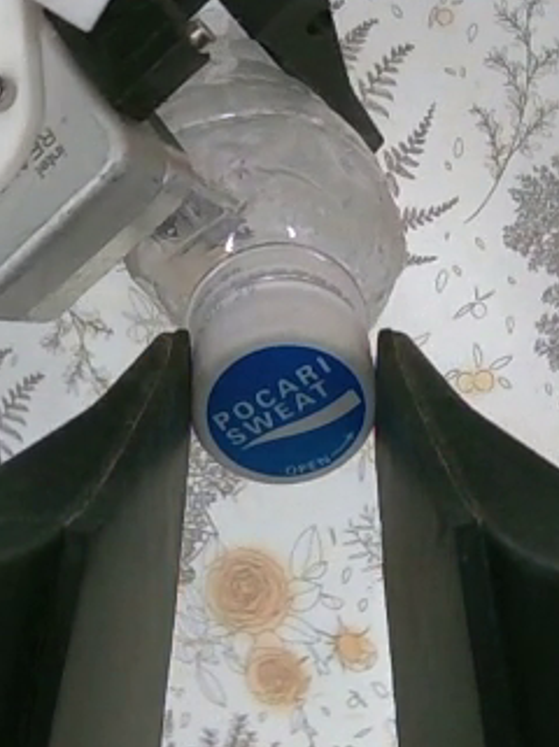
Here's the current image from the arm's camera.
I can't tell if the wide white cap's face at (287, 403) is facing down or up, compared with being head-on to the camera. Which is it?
down
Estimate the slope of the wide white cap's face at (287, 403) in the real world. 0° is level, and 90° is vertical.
21 degrees
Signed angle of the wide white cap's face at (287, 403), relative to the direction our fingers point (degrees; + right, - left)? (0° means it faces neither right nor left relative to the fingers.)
6
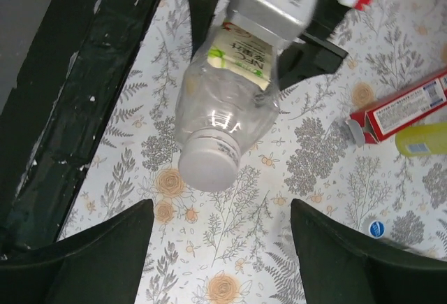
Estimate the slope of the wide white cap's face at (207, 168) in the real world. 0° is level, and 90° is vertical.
43 degrees
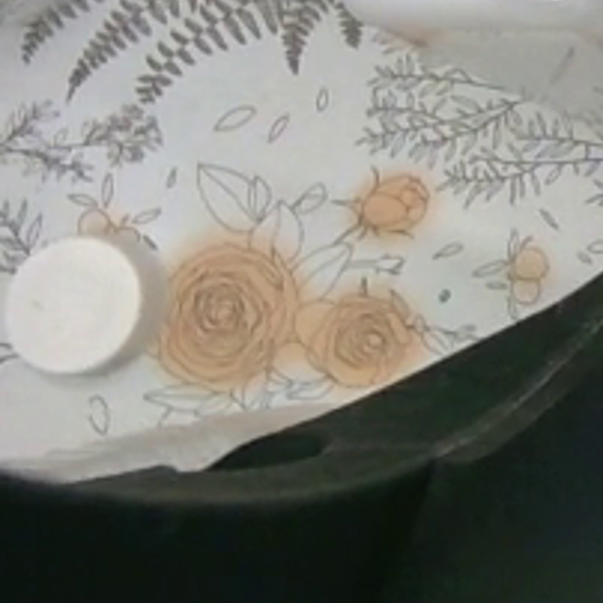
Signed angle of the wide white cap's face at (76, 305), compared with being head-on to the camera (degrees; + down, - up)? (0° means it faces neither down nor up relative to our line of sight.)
0
